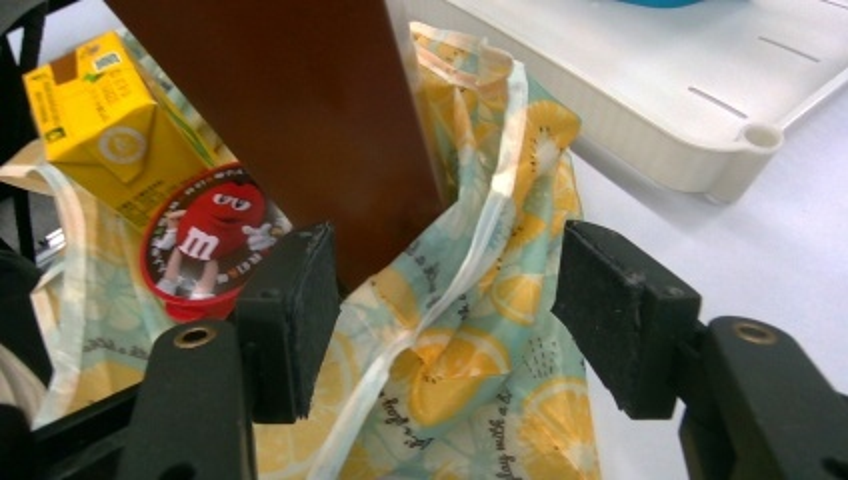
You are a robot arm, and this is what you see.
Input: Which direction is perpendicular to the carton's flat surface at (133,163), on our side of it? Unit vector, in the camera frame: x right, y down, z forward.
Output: [0.55, 0.58, -0.60]
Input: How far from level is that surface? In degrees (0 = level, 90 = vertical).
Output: 84°
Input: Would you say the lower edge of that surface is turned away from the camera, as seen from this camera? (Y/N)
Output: Y
